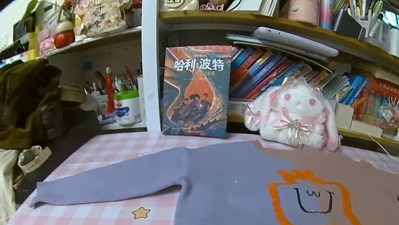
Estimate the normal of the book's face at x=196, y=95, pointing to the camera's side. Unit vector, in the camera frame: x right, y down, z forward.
(-0.26, 0.02, -0.97)
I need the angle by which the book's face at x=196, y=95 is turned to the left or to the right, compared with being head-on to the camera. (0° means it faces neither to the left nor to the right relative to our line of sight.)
Left by 16 degrees
